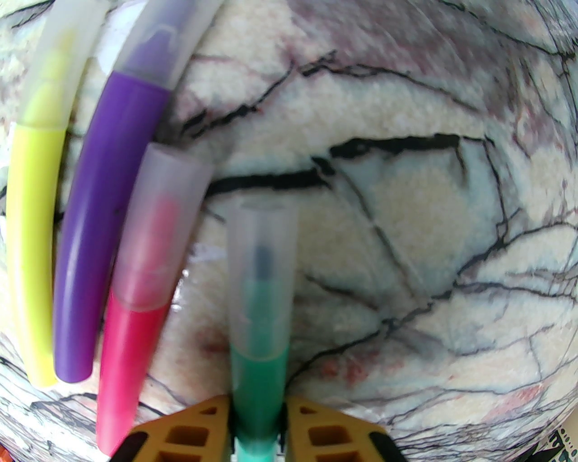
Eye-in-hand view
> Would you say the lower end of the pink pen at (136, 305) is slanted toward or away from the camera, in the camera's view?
Away.
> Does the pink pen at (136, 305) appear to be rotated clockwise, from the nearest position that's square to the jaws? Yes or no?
Yes.
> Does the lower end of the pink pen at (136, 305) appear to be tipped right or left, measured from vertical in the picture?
Left.
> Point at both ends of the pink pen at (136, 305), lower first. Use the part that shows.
(110, 455) and (184, 152)
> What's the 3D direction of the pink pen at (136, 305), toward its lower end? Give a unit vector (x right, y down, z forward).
x=-0.42, y=0.88, z=0.22
